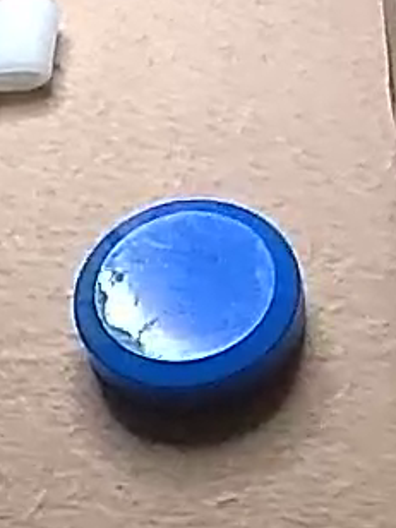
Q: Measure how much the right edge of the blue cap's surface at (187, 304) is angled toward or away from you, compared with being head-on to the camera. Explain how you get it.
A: Normal (right, down, forward): x=-0.16, y=-0.58, z=-0.80
Result: 12 deg toward me.
